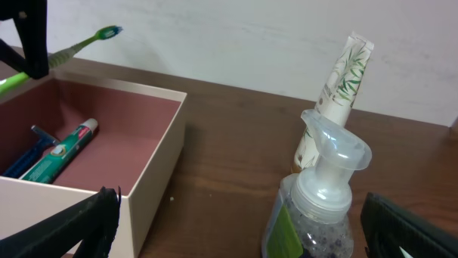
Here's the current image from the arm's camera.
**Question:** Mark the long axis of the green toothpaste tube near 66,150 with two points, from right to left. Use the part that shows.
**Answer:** 96,121 and 31,184

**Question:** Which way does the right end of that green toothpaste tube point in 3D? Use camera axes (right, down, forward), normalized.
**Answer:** [0.14, -0.59, 0.80]

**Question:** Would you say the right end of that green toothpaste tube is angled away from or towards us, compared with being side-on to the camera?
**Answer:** away

